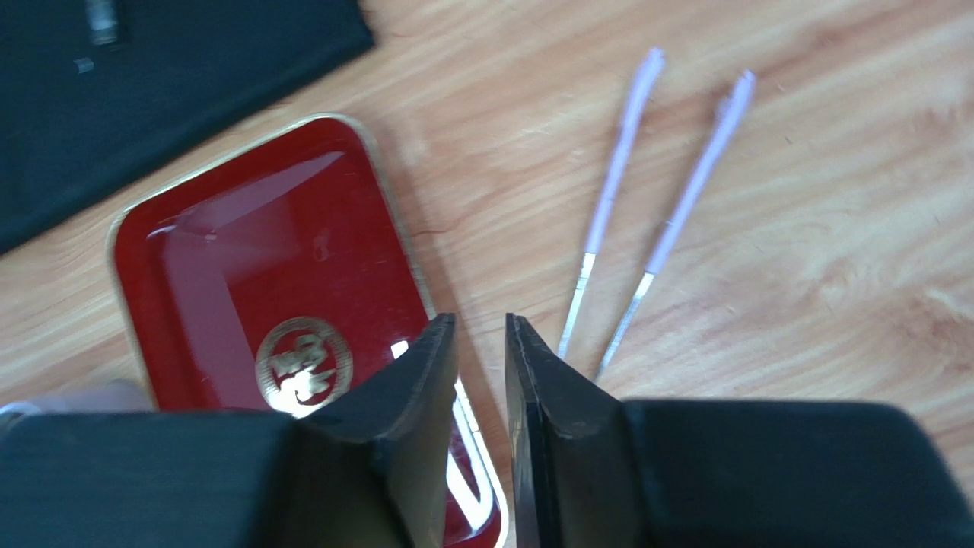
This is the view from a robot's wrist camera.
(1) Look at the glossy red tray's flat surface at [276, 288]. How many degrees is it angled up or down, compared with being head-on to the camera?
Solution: 0 degrees
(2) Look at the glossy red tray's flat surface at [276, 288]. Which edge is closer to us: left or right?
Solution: the right edge
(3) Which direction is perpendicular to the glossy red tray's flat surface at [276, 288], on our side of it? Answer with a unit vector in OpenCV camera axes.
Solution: [-0.16, -0.03, -0.99]
